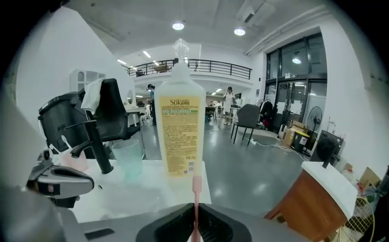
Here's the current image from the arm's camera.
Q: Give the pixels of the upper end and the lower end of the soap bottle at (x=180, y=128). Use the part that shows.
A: (x=177, y=60) and (x=186, y=187)
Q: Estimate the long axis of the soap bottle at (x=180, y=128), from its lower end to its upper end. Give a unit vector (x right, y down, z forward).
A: x=-0.03, y=-0.99, z=-0.10
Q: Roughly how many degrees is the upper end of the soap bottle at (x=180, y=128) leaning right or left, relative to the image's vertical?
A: 4° left.
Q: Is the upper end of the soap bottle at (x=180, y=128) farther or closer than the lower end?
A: Closer.
